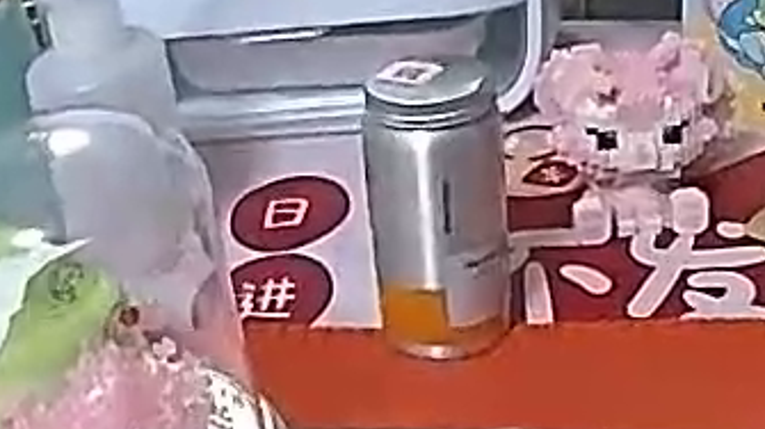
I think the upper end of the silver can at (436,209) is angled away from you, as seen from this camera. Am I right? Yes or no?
No
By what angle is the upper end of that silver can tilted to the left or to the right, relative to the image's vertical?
5° to the left
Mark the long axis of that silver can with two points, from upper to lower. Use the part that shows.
(423,58) and (450,359)
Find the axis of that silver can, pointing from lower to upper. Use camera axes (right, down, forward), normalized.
[-0.11, -0.89, -0.43]
